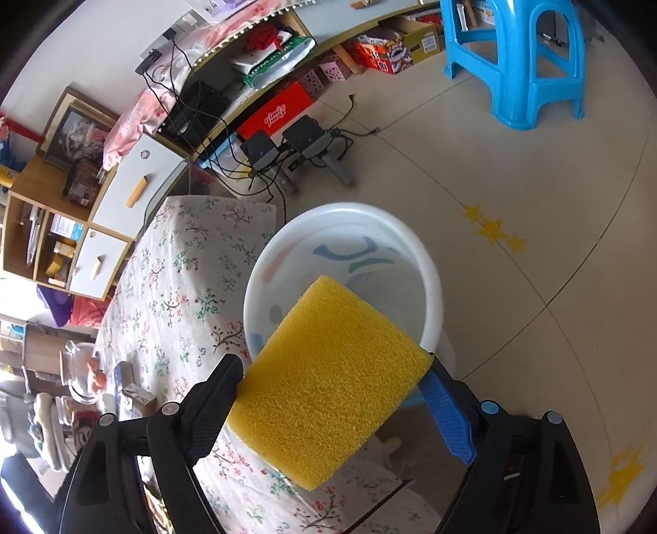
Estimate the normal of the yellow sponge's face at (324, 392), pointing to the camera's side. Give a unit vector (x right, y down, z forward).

[-0.13, -0.30, -0.95]

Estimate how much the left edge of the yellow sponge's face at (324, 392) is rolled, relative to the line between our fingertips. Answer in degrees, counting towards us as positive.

-7

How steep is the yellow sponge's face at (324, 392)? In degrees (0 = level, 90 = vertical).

18 degrees.

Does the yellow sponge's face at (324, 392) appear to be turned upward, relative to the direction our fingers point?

Yes.

